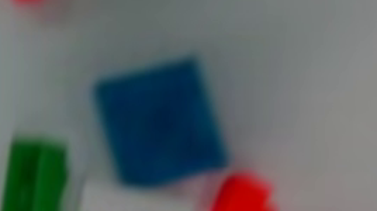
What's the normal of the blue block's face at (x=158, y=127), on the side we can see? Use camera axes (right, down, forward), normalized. (0.22, -0.10, -0.97)
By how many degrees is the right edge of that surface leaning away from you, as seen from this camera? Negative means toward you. 11
